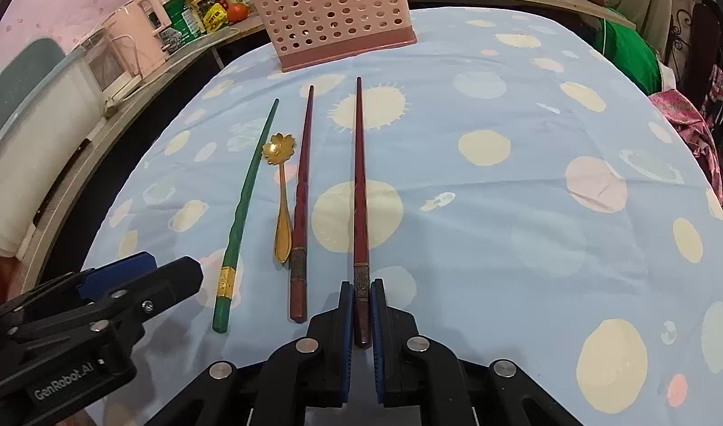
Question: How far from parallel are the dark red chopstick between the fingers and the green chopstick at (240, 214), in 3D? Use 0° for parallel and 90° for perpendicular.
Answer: 3 degrees

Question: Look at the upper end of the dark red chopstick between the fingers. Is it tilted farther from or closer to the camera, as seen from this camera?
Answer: Farther

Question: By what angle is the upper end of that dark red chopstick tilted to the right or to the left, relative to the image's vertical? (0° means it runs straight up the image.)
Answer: Left by 1 degree

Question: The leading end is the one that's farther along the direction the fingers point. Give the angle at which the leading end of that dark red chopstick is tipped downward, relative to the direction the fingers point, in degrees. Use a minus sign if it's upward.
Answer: -39

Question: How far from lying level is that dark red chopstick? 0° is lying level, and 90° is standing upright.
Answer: 1 degree

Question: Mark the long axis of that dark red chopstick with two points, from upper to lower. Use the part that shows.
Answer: (358, 77) and (362, 348)

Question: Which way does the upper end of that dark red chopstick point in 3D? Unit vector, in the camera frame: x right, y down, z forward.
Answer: (-0.01, -0.79, 0.62)

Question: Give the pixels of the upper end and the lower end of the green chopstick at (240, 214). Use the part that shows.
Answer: (277, 98) and (219, 332)

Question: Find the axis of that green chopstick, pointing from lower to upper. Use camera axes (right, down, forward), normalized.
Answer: (-0.06, -0.77, 0.63)

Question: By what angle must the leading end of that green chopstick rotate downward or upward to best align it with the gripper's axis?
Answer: Turn it down by 38 degrees

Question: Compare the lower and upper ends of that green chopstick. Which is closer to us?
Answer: Lower

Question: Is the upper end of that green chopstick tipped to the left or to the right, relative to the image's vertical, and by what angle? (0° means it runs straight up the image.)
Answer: Right by 14 degrees

